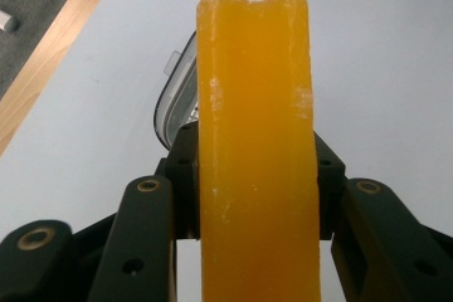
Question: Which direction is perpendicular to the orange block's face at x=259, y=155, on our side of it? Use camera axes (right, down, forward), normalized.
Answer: (0.03, -0.06, -1.00)

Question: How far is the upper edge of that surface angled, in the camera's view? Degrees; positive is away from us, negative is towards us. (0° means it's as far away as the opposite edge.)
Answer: 3

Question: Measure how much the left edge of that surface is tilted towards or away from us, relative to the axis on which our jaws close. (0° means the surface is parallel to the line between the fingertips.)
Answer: towards by 2 degrees

